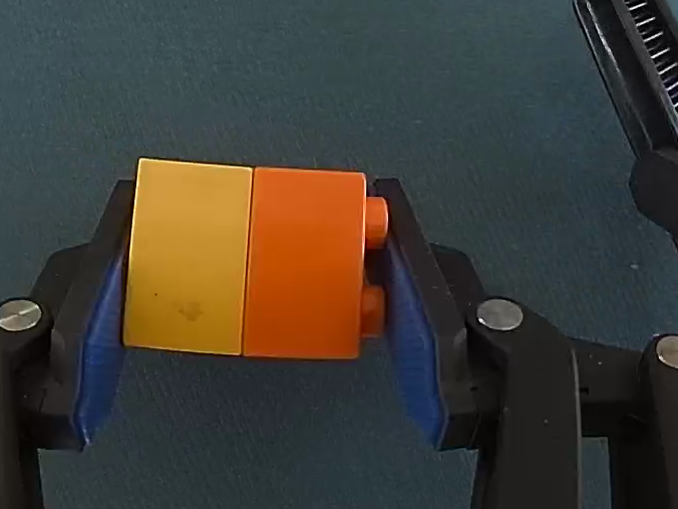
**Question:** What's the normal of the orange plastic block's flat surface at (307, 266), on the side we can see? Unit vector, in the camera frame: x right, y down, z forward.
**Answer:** (0.21, -0.03, -0.98)

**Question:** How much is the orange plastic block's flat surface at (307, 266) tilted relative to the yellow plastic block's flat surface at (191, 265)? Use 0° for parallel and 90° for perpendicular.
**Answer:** 1 degree

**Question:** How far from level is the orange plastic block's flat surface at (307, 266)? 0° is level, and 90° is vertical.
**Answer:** 0 degrees

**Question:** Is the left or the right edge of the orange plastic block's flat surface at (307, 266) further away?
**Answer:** right

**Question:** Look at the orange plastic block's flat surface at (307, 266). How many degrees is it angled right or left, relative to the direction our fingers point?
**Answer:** right by 4 degrees

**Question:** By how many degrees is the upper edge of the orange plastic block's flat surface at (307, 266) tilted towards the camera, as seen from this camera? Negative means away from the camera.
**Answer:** -1

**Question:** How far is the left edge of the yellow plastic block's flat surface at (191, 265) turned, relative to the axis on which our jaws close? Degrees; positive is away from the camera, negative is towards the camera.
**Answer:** -3

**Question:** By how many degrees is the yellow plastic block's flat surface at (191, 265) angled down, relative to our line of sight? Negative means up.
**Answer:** -2

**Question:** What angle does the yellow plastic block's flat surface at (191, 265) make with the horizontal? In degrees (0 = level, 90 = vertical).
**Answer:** 2 degrees

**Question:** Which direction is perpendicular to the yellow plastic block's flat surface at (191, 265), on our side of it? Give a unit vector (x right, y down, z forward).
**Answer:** (0.21, -0.06, -0.98)

